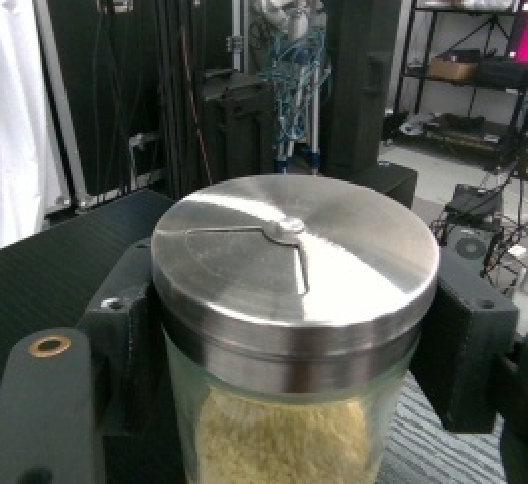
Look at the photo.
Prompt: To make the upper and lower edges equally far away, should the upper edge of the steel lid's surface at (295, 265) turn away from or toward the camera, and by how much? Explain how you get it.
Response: Normal (right, down, forward): (0.04, -0.83, -0.56)
Result: turn it toward the camera by 53 degrees

